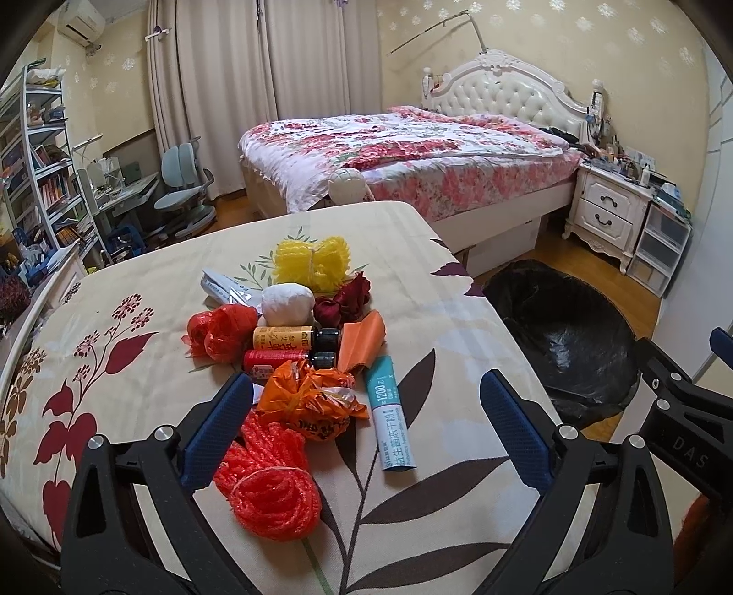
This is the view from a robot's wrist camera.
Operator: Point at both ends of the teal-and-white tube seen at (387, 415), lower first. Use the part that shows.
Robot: (399, 472) and (376, 357)
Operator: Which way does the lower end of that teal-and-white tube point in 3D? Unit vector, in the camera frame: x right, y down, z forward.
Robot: x=0.11, y=0.53, z=-0.84
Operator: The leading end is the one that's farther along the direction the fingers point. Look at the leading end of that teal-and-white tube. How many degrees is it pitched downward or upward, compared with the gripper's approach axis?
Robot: 16 deg upward
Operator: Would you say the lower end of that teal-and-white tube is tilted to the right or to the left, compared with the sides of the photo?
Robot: To the right
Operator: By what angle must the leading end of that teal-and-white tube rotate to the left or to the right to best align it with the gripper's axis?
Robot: Turn it 6 deg to the right
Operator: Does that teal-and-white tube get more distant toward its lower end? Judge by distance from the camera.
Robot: No
